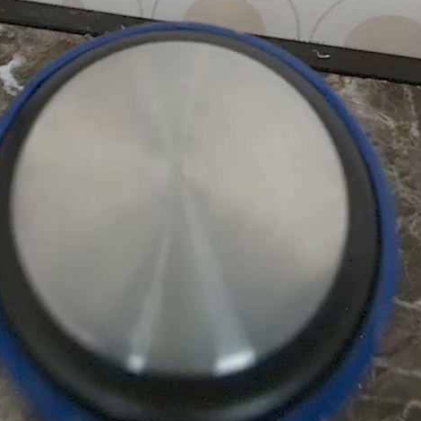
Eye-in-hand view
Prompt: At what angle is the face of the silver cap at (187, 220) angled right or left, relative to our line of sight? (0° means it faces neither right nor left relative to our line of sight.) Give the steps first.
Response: Normal (right, down, forward): (0.09, -0.42, -0.91)
Result: Right by 4°

